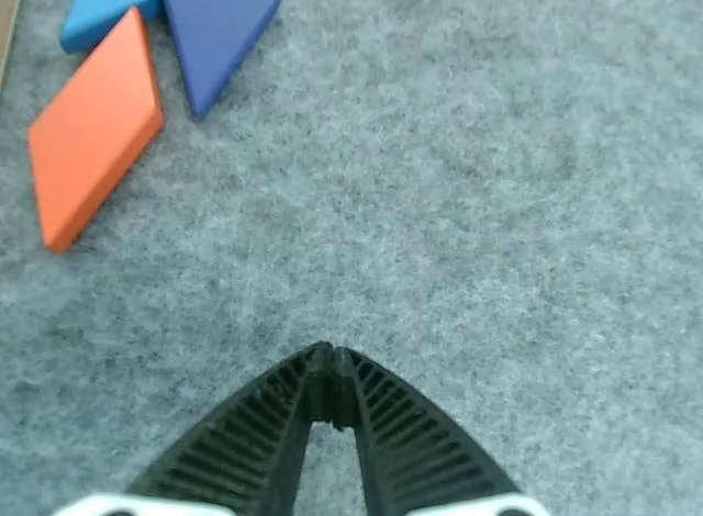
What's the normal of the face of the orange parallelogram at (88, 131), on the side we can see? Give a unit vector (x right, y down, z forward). (0.05, -0.21, -0.98)
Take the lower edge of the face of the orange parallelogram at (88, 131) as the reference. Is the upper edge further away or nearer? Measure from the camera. further away
